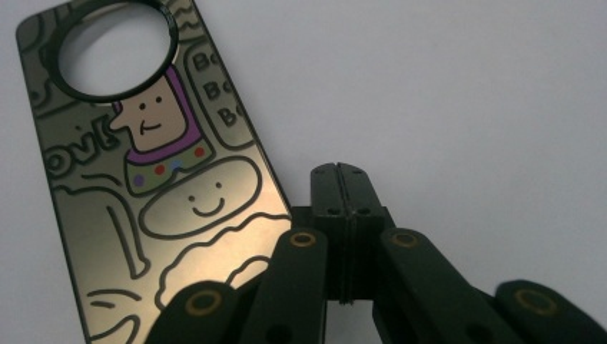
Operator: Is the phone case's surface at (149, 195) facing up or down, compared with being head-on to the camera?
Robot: up
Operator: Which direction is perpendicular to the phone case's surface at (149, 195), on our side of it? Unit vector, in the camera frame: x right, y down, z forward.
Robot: (-0.05, -0.29, -0.96)
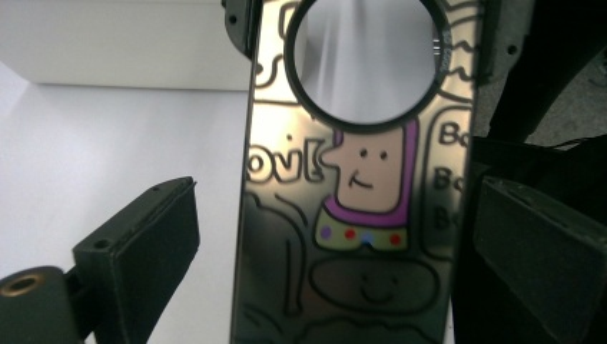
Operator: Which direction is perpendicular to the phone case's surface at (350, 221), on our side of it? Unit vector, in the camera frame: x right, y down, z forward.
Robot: (-0.08, 0.08, -0.99)
